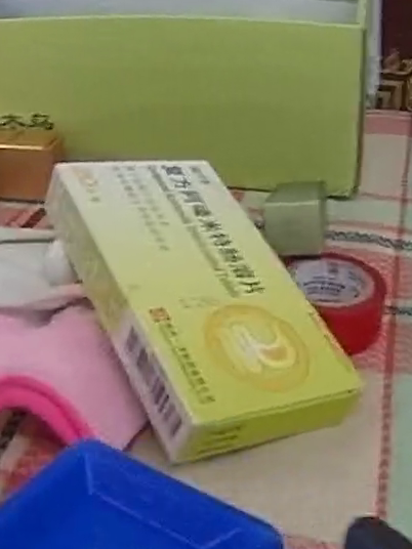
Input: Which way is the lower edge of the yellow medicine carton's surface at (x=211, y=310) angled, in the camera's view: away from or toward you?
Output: Toward.
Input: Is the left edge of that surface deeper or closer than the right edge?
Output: Closer.
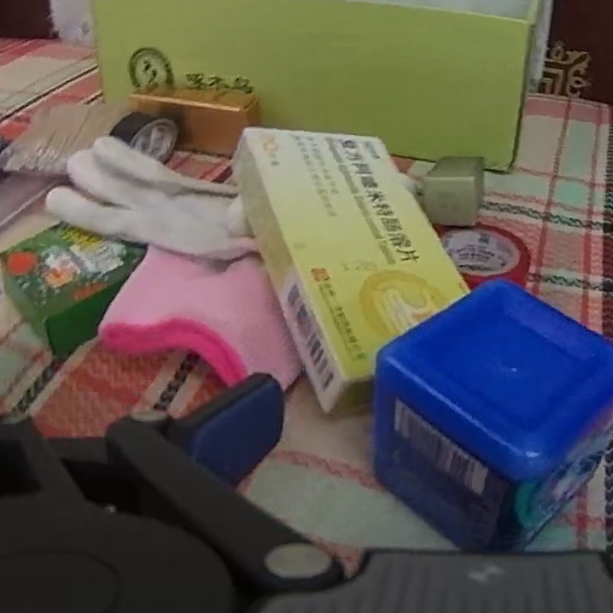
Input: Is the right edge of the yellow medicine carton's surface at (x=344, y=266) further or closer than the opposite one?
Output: Further.
